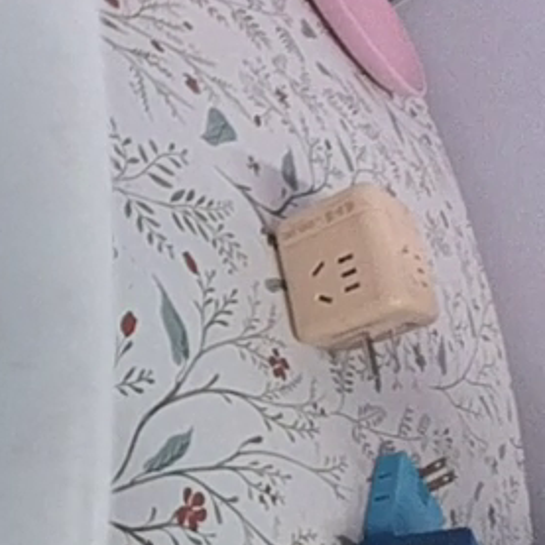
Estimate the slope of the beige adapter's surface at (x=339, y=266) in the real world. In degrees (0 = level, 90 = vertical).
89°
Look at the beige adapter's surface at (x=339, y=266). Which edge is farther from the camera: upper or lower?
upper
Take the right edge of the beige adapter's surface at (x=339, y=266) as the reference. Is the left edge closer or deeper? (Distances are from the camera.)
deeper
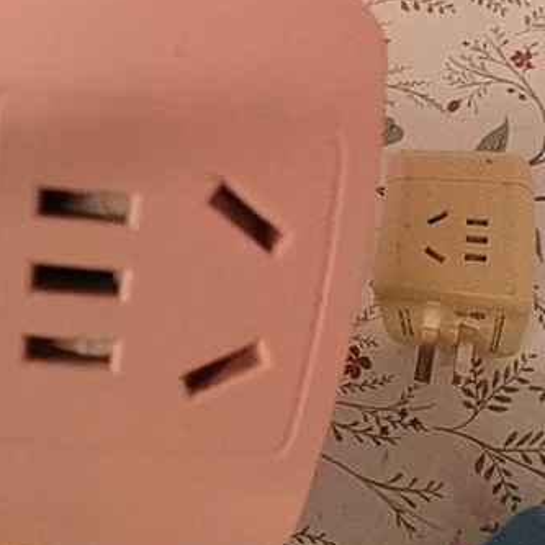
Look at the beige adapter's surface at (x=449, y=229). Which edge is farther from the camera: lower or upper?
upper
